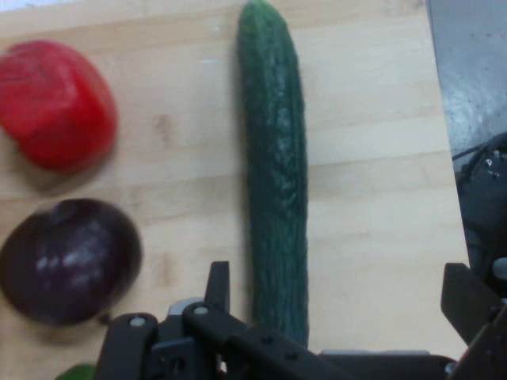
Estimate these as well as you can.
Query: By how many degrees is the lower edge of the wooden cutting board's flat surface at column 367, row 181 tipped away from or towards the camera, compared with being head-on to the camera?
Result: towards by 7°
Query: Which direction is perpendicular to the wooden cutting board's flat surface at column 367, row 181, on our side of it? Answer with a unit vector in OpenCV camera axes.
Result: [-0.06, -0.11, -0.99]
